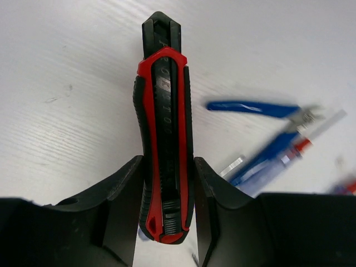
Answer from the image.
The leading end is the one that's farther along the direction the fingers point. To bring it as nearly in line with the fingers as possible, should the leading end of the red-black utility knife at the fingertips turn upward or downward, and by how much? Turn it 57 degrees downward
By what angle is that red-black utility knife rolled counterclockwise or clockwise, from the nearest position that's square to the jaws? 3 degrees counterclockwise
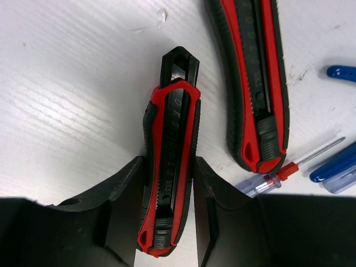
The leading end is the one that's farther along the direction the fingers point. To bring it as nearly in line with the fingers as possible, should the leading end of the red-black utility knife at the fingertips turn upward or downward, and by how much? Turn it 63 degrees downward
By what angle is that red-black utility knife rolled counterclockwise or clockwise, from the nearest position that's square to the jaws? 7 degrees clockwise
